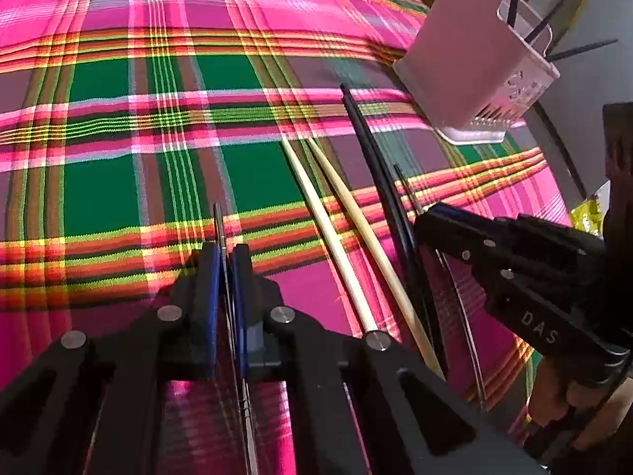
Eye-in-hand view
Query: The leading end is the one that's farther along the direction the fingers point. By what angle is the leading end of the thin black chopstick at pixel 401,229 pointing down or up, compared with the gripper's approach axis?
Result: 45° up
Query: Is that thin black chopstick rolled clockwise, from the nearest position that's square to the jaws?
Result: No
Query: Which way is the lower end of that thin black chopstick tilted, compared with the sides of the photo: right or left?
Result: Right
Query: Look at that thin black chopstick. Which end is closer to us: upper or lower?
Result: Lower
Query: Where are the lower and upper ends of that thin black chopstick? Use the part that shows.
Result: 439,379 and 338,85
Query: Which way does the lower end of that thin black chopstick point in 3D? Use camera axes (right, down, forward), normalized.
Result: (0.27, 0.93, -0.23)
